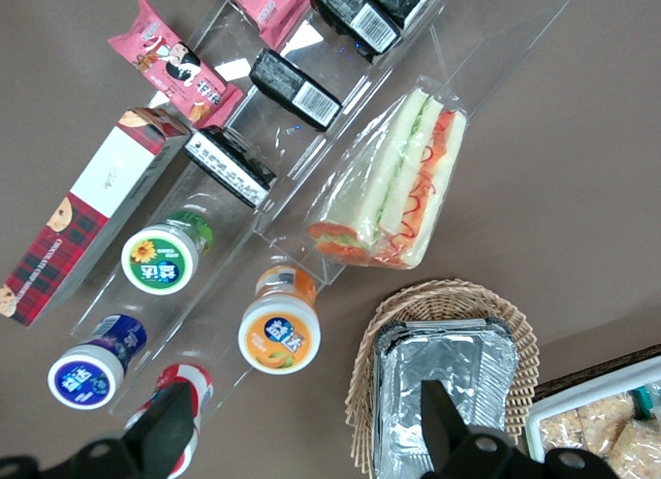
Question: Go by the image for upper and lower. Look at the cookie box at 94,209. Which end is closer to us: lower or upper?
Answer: upper

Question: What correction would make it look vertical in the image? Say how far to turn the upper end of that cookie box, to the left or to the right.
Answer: turn it left by 35 deg

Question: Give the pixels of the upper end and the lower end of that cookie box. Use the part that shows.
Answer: 162,109 and 16,322

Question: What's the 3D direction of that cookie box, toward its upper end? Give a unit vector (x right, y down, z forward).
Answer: [0.64, -0.75, -0.18]

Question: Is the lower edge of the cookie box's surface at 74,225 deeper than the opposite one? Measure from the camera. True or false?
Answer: true

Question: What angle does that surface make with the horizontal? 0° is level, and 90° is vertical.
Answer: 2 deg

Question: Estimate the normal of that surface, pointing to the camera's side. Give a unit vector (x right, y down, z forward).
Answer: [0.08, 0.29, -0.95]

